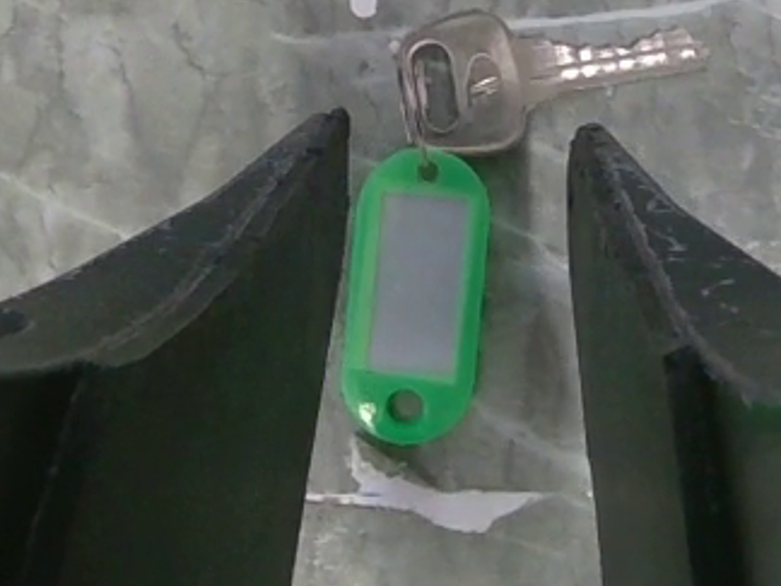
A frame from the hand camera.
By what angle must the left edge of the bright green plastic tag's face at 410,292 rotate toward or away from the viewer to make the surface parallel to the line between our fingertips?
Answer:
Turn it 4° away from the viewer.
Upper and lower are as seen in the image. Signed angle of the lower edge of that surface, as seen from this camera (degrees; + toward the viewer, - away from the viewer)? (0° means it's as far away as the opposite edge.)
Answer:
-12
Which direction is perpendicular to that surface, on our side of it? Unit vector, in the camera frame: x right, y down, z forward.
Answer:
(-0.03, 0.21, -0.98)
